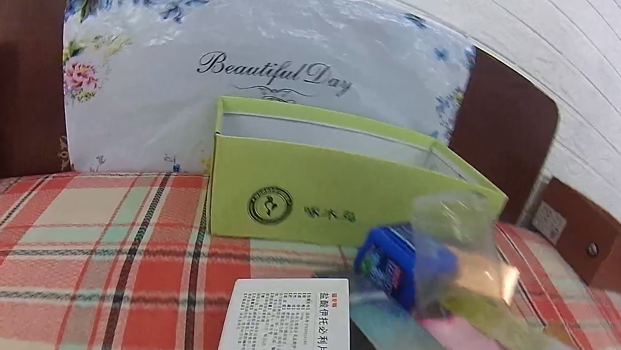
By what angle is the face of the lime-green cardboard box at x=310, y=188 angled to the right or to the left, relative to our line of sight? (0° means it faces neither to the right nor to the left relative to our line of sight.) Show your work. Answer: Normal (right, down, forward): x=0.19, y=0.43, z=-0.88
Result: right by 12°
